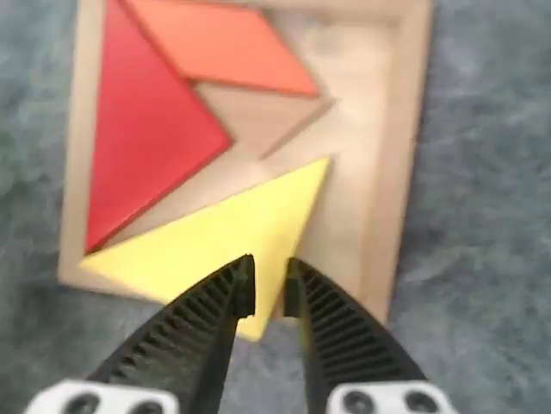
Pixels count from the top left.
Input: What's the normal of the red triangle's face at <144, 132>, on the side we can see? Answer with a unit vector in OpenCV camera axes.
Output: [-0.14, 0.08, -0.99]
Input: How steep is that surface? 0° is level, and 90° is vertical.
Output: 3°.
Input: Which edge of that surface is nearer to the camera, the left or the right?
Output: Right.
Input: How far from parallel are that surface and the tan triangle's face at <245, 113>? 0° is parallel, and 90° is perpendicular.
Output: 6°.
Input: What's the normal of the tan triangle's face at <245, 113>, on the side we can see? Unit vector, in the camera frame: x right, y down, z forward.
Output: [-0.20, 0.16, -0.97]
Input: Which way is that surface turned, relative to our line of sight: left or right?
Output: Left.
